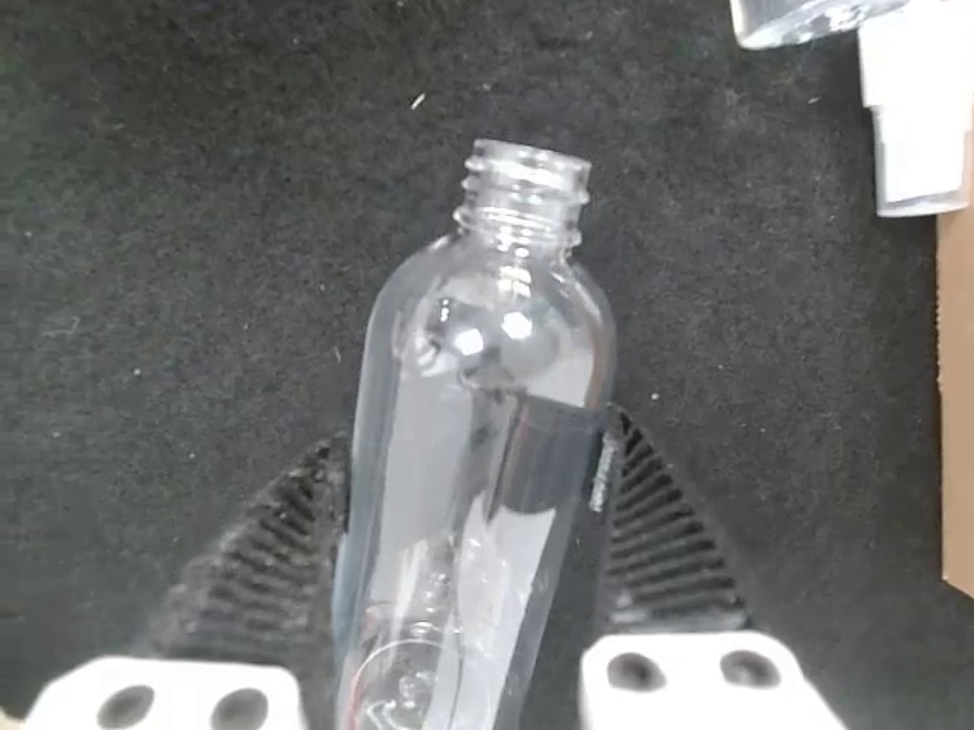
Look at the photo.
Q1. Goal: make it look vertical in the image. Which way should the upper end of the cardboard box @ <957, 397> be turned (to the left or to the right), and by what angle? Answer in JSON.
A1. {"turn": "none", "degrees": 0}

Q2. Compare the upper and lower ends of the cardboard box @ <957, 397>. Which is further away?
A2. The lower end.

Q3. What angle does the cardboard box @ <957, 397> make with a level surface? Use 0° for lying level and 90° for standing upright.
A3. 0°.

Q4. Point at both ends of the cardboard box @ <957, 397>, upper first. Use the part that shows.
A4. <955, 203> and <957, 595>

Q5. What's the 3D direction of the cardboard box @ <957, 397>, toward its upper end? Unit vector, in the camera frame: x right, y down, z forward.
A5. x=-0.11, y=-0.98, z=-0.16

